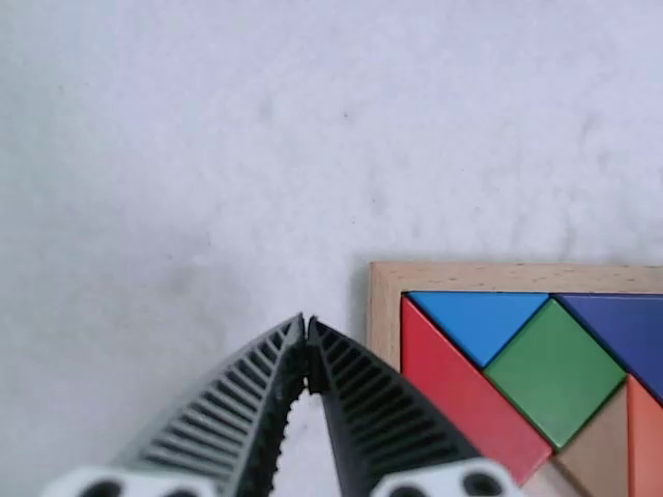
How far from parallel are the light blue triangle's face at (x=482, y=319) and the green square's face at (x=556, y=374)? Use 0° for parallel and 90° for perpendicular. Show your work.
Normal (right, down, forward): x=0.07, y=-0.16, z=-0.98
Other normal: x=0.06, y=-0.13, z=-0.99
Result: 1°

